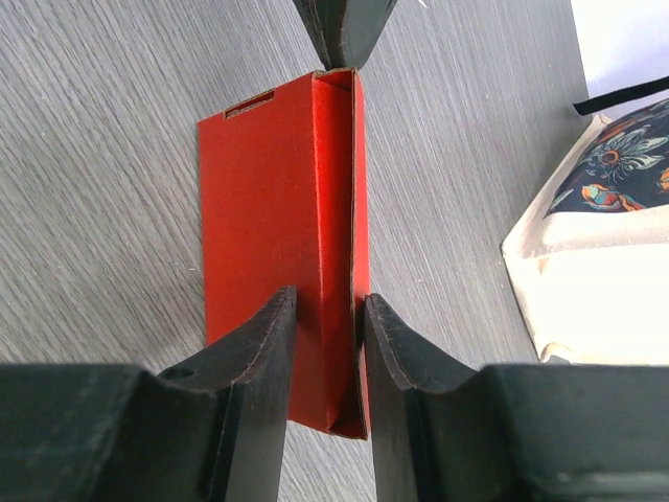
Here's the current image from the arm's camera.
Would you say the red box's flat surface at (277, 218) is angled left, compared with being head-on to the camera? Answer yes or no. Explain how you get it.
Normal (right, down, forward): [-0.68, 0.05, -0.73]
Result: yes
